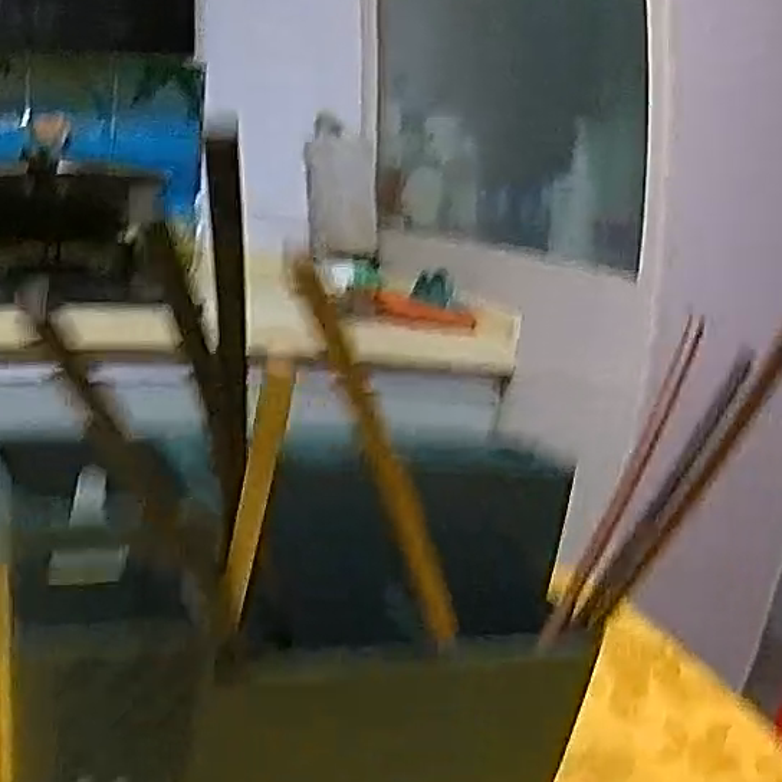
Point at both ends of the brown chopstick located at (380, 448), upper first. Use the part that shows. (295, 255) and (449, 648)
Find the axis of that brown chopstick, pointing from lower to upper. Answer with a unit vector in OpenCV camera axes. (-0.26, -0.73, -0.64)
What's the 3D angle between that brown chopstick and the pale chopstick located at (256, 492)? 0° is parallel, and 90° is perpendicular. 32°.
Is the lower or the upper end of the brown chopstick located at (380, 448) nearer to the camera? Upper.
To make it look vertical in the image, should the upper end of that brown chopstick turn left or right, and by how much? Turn it right by 21°.
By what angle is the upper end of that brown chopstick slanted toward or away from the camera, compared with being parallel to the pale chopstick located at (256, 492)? Toward by 11°.
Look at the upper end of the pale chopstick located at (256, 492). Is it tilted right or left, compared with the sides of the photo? Right.
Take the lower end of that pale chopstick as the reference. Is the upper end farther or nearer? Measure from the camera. Nearer.
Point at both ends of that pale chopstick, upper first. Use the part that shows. (282, 357) and (226, 627)
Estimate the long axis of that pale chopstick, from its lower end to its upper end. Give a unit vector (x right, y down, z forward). (0.26, -0.84, -0.47)
